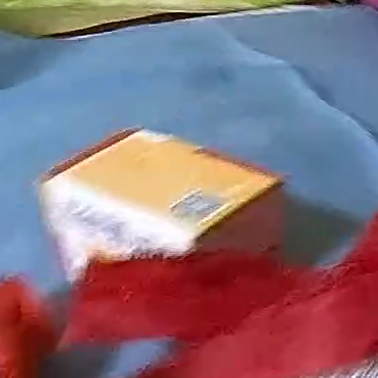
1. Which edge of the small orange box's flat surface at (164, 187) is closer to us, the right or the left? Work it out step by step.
Normal (right, down, forward): x=-0.10, y=-0.85, z=-0.51
Result: right
